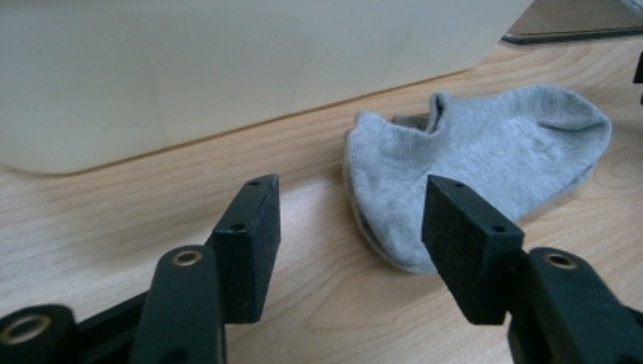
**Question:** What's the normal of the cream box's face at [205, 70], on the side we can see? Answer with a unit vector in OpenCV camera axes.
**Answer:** [0.47, 0.84, -0.27]

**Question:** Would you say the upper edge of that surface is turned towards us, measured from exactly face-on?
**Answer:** yes

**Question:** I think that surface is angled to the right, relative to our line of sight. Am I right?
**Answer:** yes

